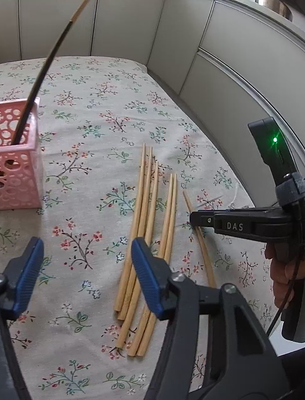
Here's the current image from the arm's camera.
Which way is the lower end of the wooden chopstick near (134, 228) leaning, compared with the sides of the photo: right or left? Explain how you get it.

Ends: lower (116, 311); upper (144, 143)
Result: Left.

